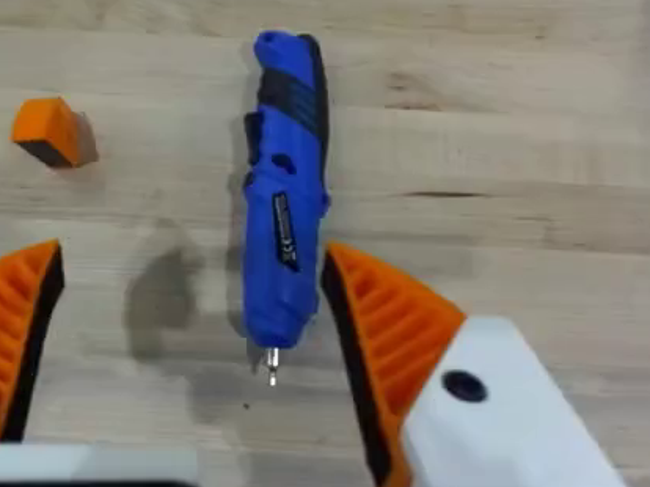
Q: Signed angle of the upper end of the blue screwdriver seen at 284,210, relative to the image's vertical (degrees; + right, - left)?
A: 3
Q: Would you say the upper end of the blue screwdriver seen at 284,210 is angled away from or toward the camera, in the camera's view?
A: Away
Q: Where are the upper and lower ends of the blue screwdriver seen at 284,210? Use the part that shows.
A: 295,31 and 273,385
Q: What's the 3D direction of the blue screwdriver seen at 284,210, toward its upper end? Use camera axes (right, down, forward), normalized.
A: (0.05, -0.99, 0.10)
